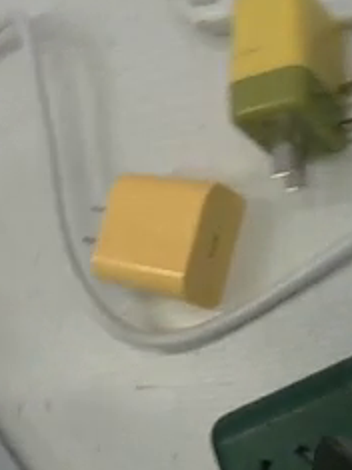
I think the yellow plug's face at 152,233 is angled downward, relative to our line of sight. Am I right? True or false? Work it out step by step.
Normal (right, down, forward): (-0.53, -0.24, -0.81)
Result: False.
